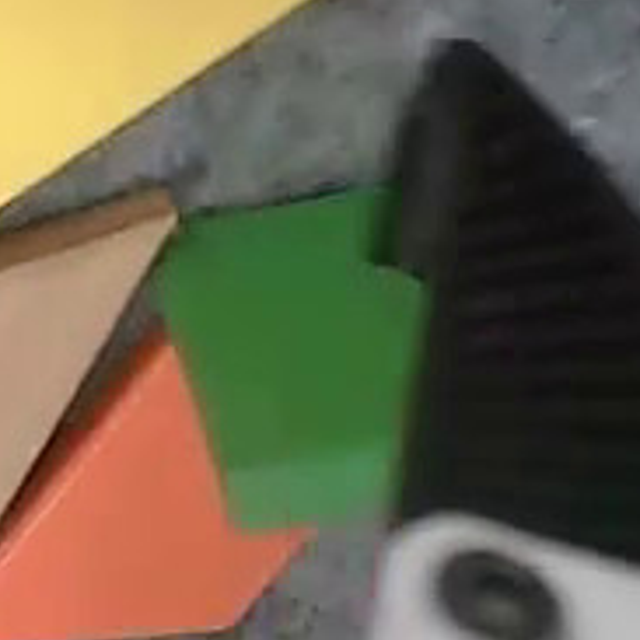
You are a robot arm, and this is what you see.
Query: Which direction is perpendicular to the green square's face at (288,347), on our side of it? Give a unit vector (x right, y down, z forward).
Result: [-0.06, -0.52, -0.85]
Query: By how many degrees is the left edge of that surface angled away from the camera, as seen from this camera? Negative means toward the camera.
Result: 5
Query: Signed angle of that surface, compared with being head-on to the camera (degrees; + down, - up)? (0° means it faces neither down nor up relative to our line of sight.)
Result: -31
